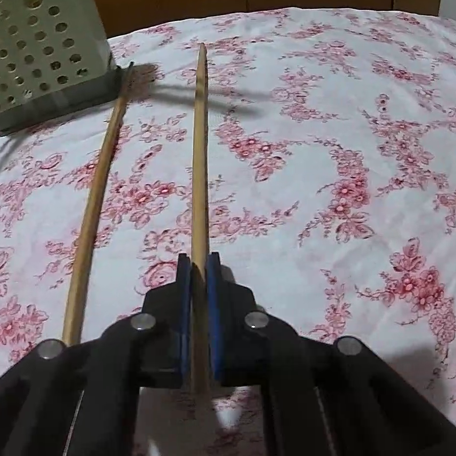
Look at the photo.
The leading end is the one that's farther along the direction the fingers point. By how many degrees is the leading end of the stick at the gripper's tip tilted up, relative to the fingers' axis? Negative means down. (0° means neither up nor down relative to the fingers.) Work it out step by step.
Ends: upper (200,43); lower (198,394)
Axis, lower to upper (right, down, forward): [-0.05, -0.85, 0.52]
Fingers: [-0.10, -0.38, 0.92]
Result: 36
